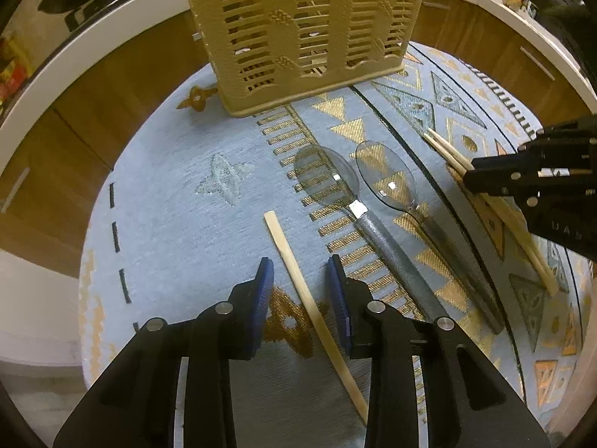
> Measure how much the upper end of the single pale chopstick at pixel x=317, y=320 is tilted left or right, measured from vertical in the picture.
left by 26°
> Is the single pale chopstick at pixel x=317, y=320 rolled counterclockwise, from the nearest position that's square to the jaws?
yes
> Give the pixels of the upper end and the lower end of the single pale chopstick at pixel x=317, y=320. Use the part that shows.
x=268, y=211 and x=370, y=422
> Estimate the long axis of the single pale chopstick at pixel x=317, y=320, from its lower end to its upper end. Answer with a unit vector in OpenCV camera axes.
(-0.41, -0.87, 0.29)
